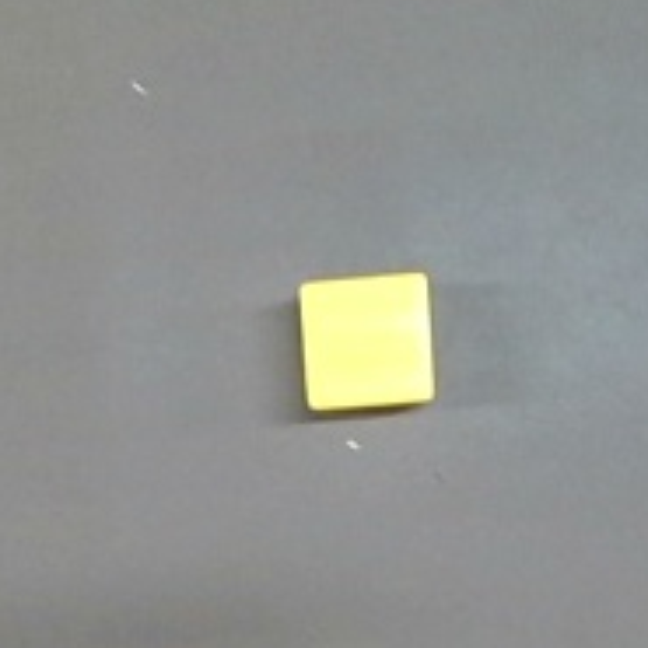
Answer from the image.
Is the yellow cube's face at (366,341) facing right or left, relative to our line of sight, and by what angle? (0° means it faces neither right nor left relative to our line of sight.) Left by 4°.
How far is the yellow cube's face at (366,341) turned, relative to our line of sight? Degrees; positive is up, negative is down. 4
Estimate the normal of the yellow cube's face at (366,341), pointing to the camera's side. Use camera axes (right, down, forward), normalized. (-0.10, -0.07, -0.99)
